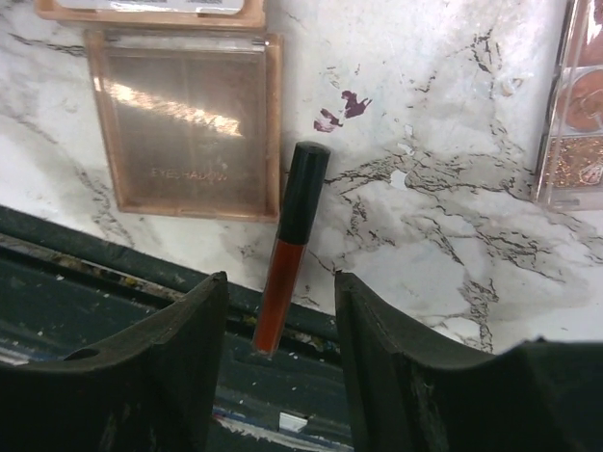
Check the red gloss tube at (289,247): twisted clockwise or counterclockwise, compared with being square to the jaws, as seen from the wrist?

Clockwise.

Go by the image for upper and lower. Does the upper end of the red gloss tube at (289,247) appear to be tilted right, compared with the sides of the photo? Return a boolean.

True

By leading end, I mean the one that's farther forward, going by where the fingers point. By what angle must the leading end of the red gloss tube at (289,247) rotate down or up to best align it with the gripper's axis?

Turn it 69° down.

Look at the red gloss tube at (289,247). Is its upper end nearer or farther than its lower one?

Nearer.

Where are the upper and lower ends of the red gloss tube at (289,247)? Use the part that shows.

(314,143) and (264,354)

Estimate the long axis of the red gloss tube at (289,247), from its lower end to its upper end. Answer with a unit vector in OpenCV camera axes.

x=0.21, y=-0.87, z=-0.45

